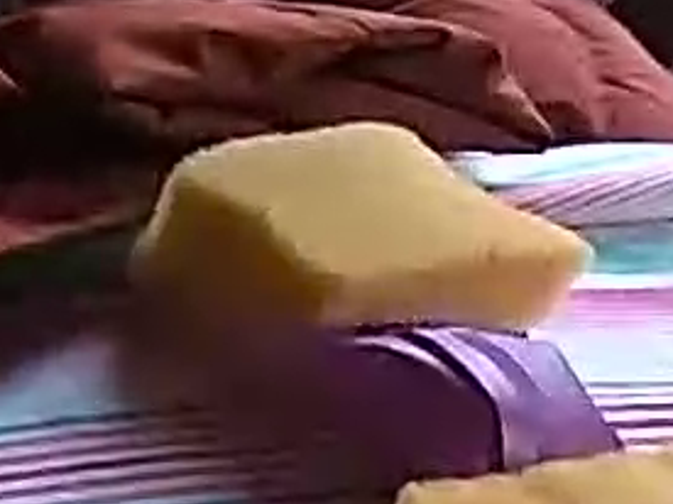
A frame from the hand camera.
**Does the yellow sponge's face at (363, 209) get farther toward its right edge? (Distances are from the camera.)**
Yes

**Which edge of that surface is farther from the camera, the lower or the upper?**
Upper

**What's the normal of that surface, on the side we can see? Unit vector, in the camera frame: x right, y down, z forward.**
[0.22, -0.82, -0.53]

